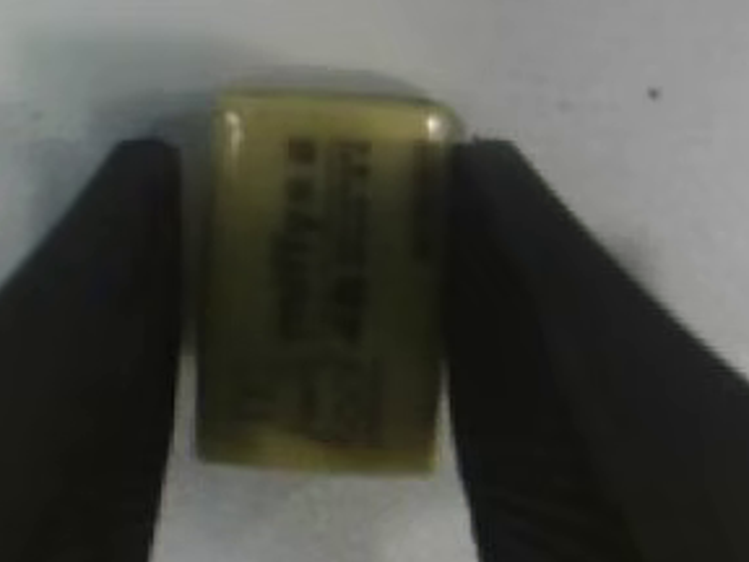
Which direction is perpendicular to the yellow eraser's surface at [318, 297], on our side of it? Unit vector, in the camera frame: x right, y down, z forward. [0.00, 0.25, -0.97]
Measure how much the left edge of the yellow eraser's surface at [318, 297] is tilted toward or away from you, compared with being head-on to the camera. 2° away
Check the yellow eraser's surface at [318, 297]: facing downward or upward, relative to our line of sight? Down
